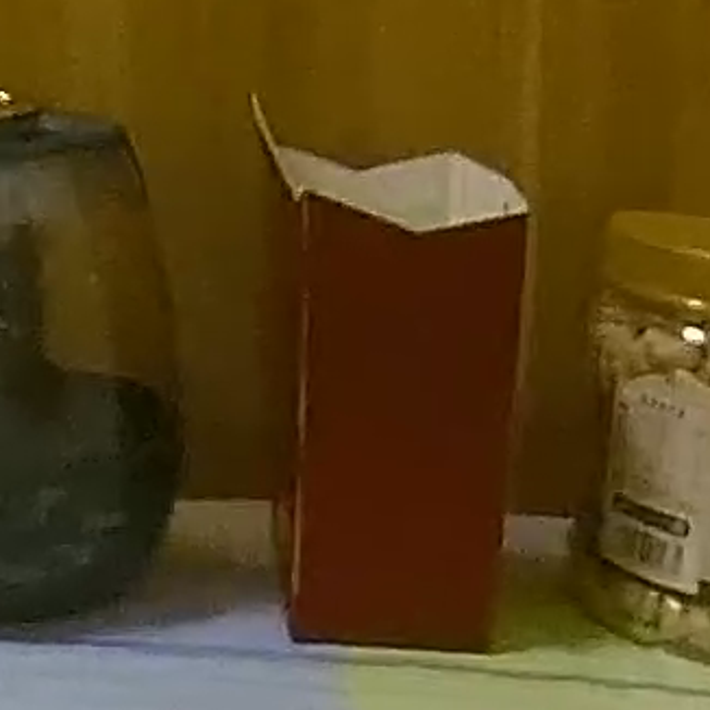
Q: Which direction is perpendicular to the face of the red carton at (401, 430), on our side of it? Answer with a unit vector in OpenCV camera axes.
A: (0.12, 0.25, -0.96)
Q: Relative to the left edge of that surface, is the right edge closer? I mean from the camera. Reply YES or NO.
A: NO
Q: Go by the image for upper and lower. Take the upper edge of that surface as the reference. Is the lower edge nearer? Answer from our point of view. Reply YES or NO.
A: NO
